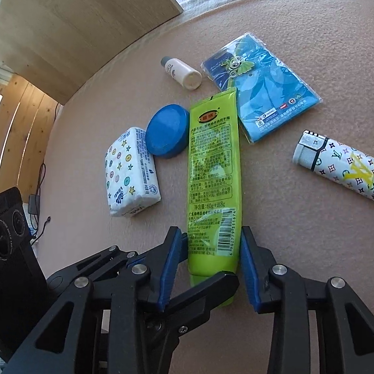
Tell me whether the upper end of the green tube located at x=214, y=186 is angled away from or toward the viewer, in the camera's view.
Away.
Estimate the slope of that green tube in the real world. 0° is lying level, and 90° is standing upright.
3°.
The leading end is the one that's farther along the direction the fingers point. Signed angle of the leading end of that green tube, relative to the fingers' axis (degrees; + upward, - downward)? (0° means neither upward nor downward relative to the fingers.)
59
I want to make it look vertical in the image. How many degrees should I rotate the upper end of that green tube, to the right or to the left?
0°.
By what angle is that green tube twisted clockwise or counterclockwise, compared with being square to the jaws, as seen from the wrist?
CW by 1°.
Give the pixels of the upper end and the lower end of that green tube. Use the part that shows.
x=214, y=86 and x=213, y=285
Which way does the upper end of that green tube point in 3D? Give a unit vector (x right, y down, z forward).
x=0.04, y=-0.97, z=0.24
